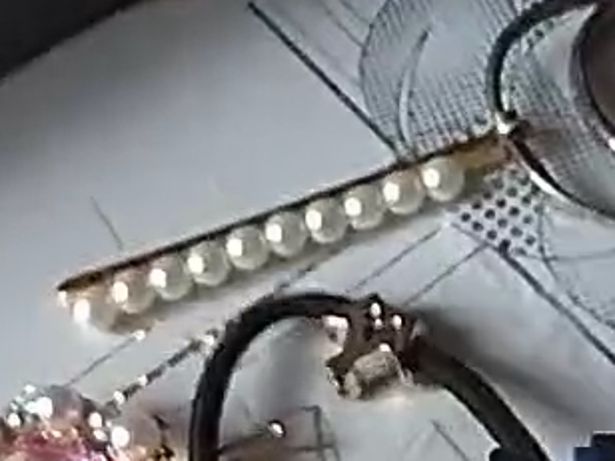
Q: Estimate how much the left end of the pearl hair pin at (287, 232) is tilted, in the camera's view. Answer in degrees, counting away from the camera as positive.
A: 3
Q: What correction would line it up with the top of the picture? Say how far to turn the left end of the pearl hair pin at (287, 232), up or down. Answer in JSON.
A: {"turn": "up", "degrees": 20}
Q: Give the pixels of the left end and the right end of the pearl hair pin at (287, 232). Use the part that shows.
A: (63, 313) and (512, 152)
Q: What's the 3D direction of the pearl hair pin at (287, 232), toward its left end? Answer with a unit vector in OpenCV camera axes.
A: (-0.94, 0.33, 0.04)
